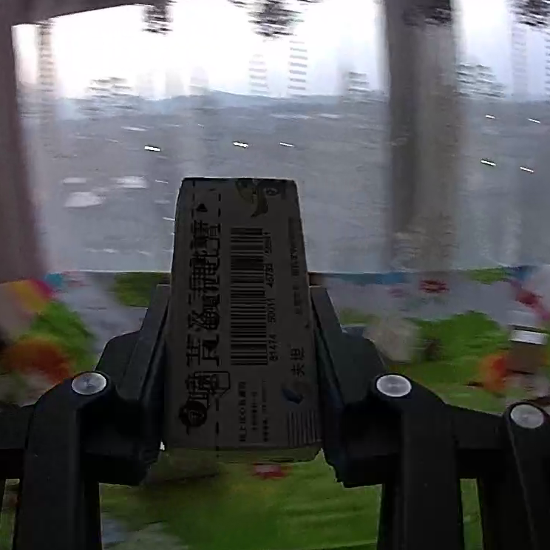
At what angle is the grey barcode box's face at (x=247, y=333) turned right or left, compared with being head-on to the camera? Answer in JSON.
{"direction": "none", "degrees": 0}
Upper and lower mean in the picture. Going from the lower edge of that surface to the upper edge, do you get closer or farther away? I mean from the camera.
Farther away.
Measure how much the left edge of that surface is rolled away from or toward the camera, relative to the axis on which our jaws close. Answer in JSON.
{"direction": "away", "degrees": 2}
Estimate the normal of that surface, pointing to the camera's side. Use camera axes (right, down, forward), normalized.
x=0.04, y=-0.51, z=-0.86
